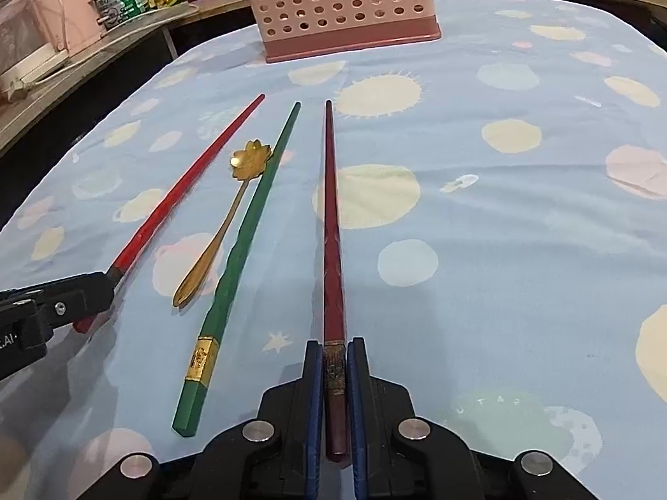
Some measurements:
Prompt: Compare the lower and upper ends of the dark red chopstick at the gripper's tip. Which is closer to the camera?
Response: lower

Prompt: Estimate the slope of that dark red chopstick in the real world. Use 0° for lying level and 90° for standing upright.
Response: 4°

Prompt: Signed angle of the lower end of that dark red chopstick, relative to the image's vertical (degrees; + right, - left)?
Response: 2

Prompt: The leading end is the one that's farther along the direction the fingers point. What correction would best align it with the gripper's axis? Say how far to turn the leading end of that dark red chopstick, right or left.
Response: turn it right by 2°

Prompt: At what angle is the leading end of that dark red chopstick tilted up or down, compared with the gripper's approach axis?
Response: up by 28°

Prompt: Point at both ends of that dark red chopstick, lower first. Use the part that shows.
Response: (x=338, y=463) and (x=328, y=100)

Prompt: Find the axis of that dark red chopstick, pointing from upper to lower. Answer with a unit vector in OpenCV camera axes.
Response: x=0.02, y=0.67, z=-0.74

